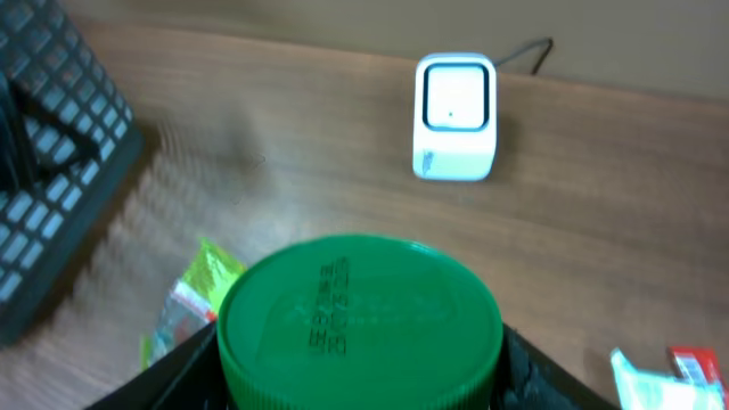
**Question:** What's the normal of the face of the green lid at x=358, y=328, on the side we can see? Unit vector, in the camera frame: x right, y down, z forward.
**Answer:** x=0.03, y=-0.87, z=-0.50

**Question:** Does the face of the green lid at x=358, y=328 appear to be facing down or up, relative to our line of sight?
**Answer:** Up

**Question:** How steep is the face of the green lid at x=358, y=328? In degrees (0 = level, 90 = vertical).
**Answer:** 32°

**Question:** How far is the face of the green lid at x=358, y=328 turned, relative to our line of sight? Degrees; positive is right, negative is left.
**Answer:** 2

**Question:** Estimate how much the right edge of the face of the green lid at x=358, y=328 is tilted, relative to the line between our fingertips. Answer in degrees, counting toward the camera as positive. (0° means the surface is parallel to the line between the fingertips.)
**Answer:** -2

